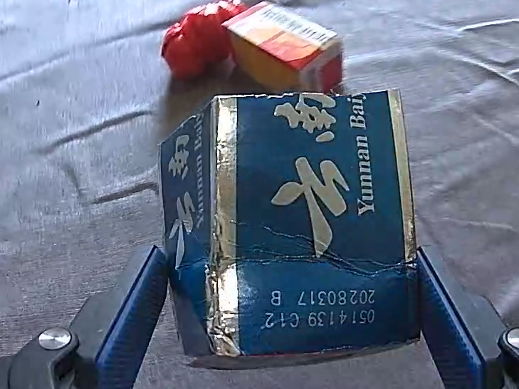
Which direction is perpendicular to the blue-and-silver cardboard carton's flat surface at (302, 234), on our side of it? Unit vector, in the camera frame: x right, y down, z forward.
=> (0.19, -0.27, -0.94)
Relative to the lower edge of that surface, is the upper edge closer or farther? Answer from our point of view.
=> Farther.
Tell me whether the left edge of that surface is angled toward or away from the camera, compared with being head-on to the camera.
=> Toward the camera.
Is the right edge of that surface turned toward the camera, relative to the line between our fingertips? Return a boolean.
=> False
